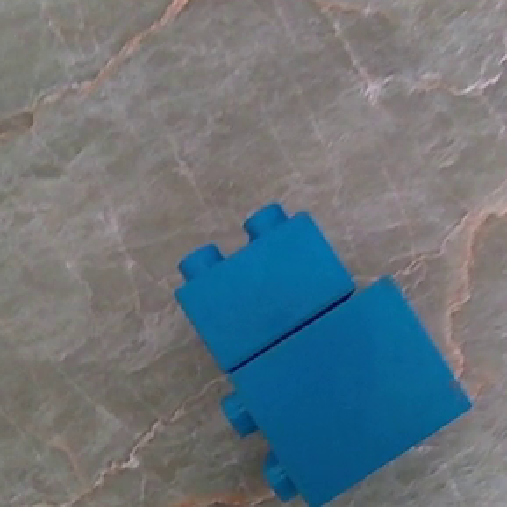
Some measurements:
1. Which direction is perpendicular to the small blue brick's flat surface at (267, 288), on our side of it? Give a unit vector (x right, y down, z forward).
x=-0.07, y=-0.15, z=-0.99
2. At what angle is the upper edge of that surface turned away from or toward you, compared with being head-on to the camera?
6 degrees away.
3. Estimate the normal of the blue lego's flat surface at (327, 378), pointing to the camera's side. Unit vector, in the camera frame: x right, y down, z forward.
x=-0.07, y=-0.15, z=-0.99
